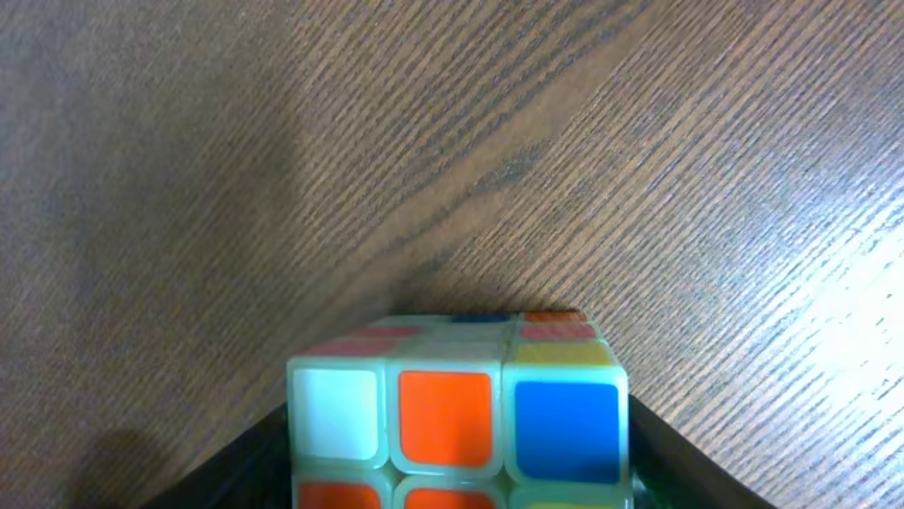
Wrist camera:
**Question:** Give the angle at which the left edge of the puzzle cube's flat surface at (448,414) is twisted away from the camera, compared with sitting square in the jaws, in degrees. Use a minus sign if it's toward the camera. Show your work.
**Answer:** Normal (right, down, forward): (-0.19, 0.02, -0.98)
Line between the fingertips: (1.00, 0.01, 0.00)
Result: 11

